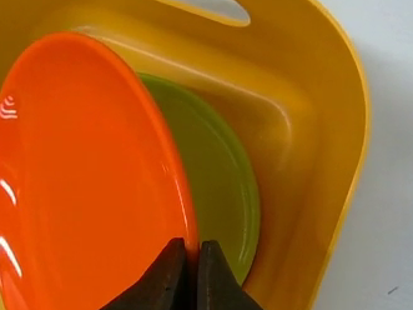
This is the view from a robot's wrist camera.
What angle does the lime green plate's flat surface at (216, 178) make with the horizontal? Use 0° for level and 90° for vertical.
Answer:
3°
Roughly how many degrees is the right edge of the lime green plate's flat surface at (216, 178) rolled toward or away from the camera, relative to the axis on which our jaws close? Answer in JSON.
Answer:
{"direction": "toward", "degrees": 7}
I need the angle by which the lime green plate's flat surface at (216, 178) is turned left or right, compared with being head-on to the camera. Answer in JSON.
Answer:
{"direction": "left", "degrees": 7}
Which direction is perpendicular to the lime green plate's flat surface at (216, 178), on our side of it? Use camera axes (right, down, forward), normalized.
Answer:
x=-0.14, y=-0.03, z=-0.99
